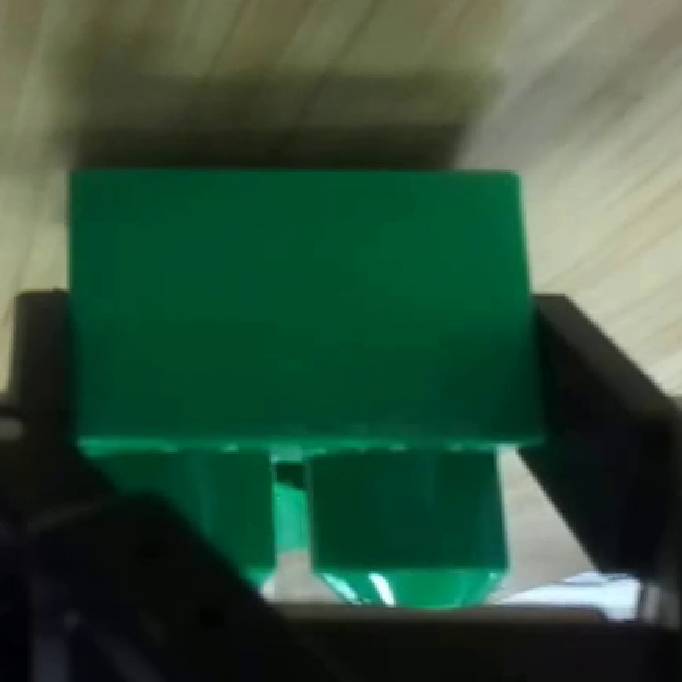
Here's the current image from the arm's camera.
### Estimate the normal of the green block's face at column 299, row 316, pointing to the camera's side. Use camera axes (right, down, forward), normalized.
x=0.22, y=-0.23, z=-0.95

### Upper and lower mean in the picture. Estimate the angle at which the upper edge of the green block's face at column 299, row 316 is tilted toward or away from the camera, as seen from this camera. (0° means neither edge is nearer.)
15 degrees away from the camera

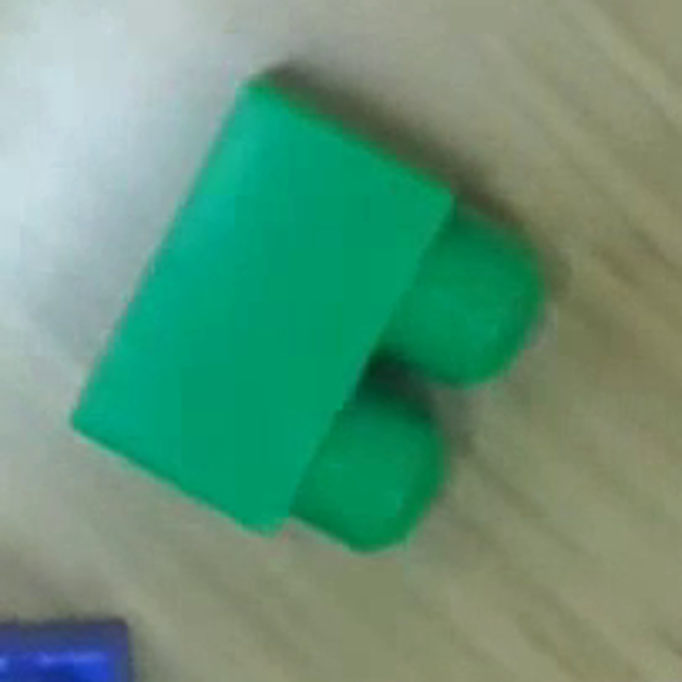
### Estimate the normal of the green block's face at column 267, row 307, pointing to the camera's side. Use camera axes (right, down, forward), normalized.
x=-0.06, y=0.21, z=-0.97

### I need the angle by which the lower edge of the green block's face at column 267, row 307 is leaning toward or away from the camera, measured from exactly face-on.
12 degrees away from the camera

